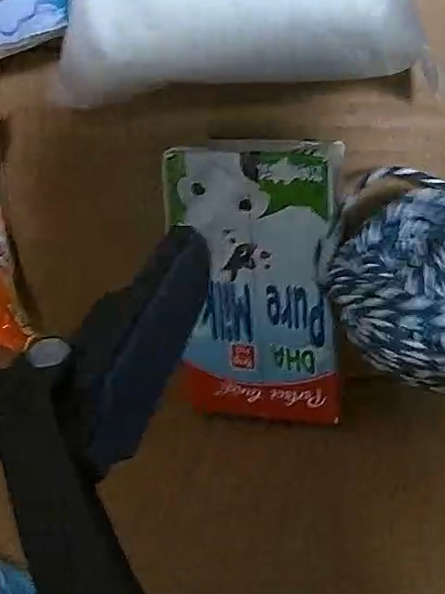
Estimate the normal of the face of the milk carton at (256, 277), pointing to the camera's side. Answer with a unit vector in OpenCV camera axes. (-0.27, 0.40, -0.87)
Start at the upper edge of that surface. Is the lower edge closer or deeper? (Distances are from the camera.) Deeper
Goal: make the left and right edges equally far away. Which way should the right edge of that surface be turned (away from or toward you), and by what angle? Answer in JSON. {"turn": "away", "degrees": 14}
